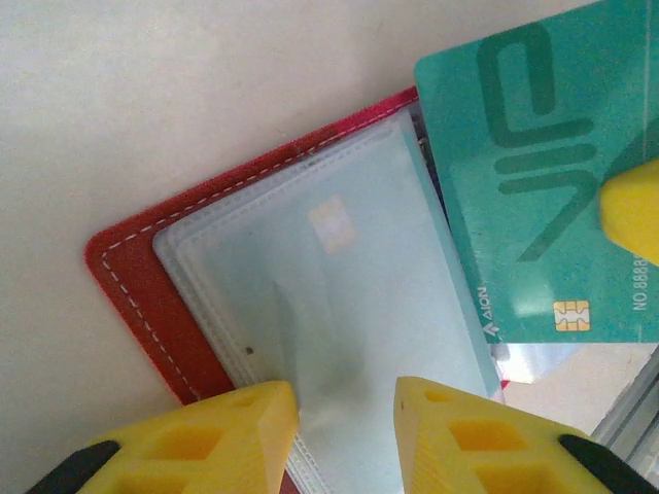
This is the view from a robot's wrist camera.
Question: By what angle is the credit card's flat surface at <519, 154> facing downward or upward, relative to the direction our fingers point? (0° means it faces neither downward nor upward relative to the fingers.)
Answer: 8 degrees downward.

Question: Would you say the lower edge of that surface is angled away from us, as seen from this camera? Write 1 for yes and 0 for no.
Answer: 1

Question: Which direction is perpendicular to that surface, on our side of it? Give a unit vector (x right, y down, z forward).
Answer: (-0.41, 0.51, -0.76)

